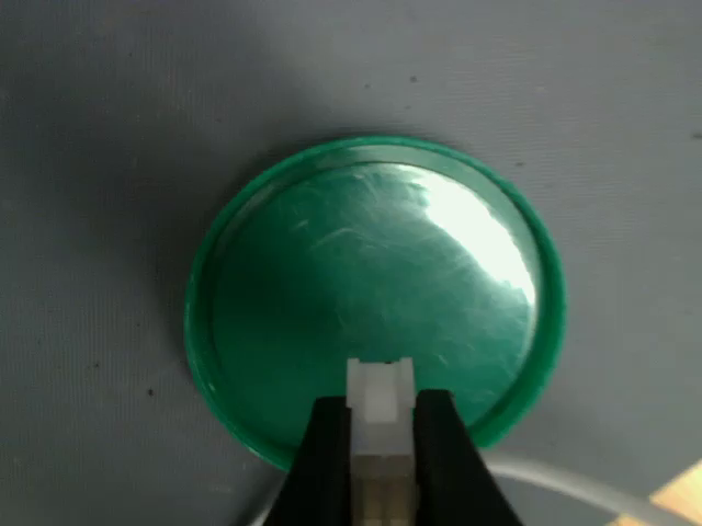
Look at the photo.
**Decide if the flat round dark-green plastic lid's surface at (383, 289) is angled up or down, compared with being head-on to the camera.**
down

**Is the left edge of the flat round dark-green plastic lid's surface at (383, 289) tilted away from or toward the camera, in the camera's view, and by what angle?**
5 degrees toward

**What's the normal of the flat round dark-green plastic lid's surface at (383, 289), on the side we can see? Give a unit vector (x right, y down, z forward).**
[0.04, 0.32, -0.95]

